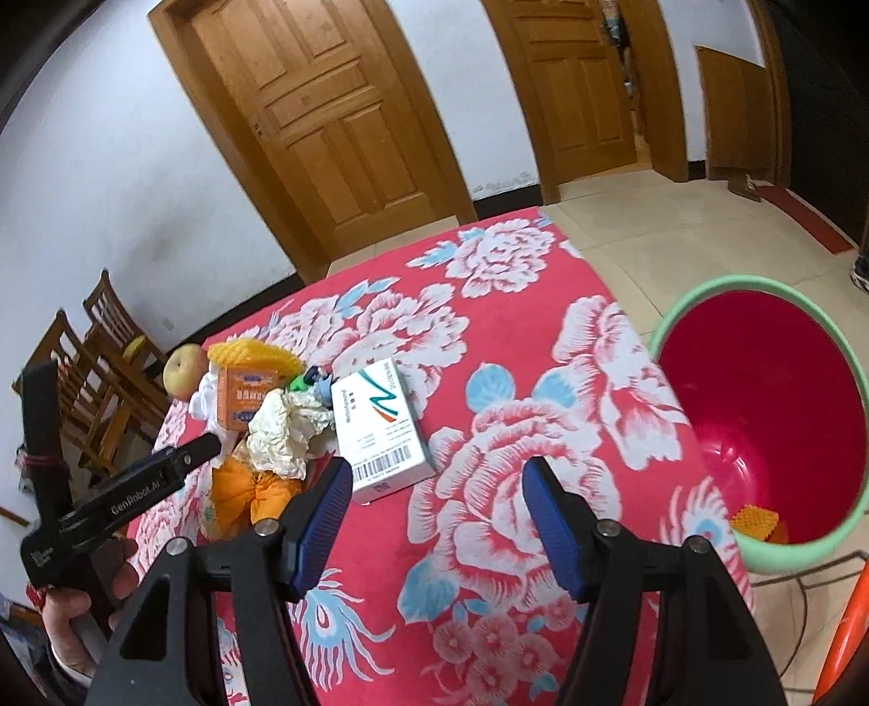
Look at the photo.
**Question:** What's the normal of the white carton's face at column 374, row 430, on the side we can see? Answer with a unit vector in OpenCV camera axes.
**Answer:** [-0.31, -0.67, -0.68]

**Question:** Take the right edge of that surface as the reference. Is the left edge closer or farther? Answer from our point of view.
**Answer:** Farther

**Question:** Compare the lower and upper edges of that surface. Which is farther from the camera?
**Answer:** The upper edge

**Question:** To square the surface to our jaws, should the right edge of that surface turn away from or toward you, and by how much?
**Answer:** Turn it 18° away from me

